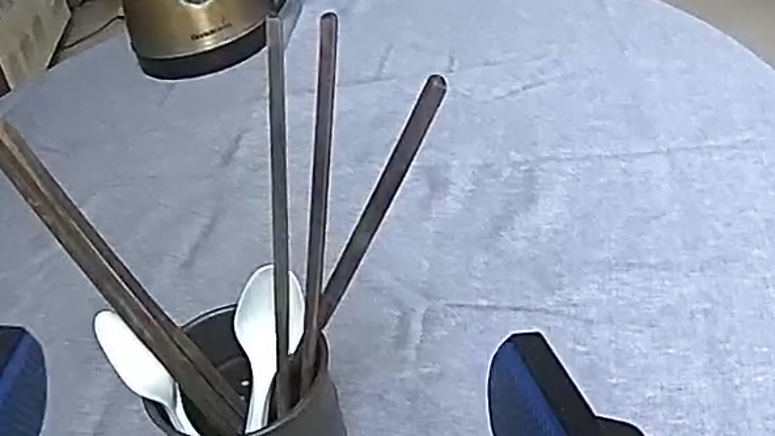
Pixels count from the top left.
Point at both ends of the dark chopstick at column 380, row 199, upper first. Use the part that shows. column 441, row 75 and column 317, row 322
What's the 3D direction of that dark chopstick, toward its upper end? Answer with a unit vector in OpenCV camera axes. x=0.41, y=-0.78, z=-0.47
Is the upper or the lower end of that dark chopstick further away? Lower
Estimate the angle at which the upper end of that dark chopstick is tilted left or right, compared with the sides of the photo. 27° right
